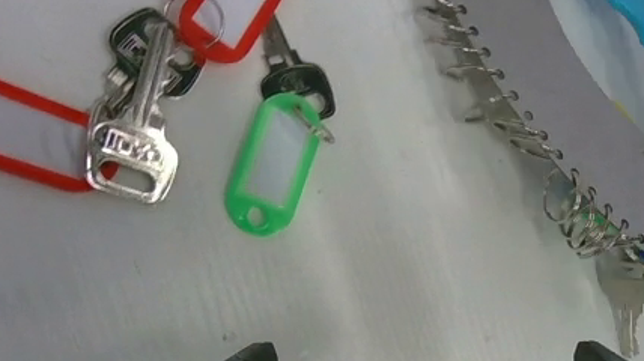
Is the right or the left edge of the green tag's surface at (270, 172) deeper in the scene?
right
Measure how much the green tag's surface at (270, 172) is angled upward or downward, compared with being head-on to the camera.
9° up
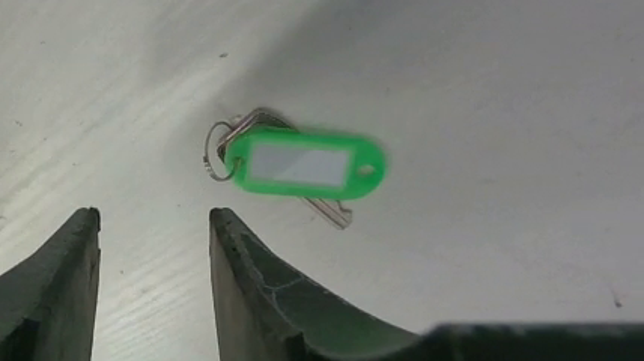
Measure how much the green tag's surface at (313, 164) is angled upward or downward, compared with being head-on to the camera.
36° down
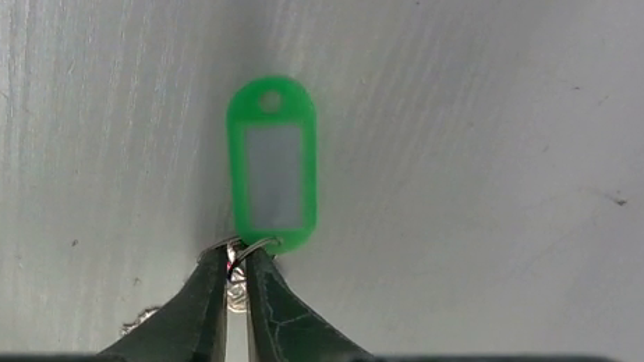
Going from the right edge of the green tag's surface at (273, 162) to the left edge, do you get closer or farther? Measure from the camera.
closer
